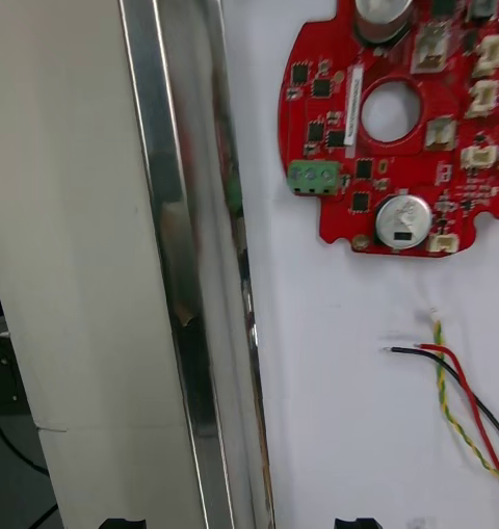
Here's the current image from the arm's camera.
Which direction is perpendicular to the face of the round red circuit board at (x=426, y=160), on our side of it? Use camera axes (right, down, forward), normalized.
[-0.28, 0.12, -0.95]

